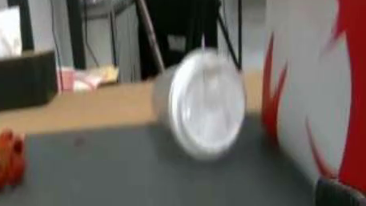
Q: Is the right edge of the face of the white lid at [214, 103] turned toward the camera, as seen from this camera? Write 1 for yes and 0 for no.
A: 0
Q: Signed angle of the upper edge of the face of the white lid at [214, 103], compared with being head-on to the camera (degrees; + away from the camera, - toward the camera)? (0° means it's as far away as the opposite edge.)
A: -4
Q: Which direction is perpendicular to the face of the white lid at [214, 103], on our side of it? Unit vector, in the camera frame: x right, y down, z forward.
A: (0.24, 0.07, -0.97)
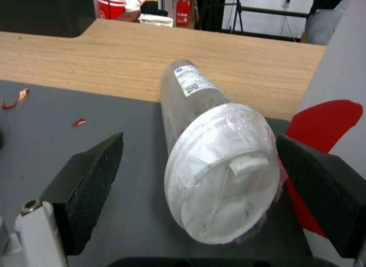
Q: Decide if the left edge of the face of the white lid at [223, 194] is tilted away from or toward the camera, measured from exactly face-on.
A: Toward
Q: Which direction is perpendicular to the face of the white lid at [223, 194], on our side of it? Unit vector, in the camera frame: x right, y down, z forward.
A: (0.19, 0.55, -0.81)
